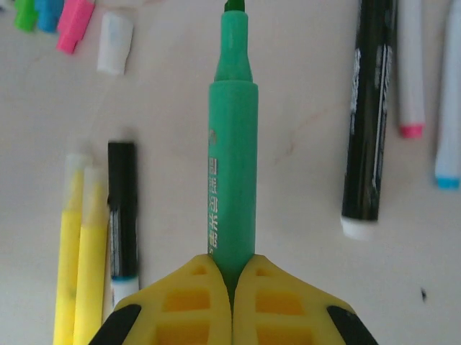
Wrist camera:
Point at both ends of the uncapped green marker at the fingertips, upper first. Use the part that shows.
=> (234, 0) and (230, 307)
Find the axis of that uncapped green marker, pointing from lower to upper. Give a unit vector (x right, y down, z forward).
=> [0.01, -1.00, -0.05]
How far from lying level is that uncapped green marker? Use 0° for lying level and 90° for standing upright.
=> 1°
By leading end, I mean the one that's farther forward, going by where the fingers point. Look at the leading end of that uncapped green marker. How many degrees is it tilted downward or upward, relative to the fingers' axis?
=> upward by 66°
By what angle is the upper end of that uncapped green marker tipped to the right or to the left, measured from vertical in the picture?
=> to the right by 1°
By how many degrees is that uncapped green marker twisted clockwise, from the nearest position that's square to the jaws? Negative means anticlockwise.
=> 0
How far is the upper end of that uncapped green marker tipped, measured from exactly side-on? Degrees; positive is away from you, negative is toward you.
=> 0
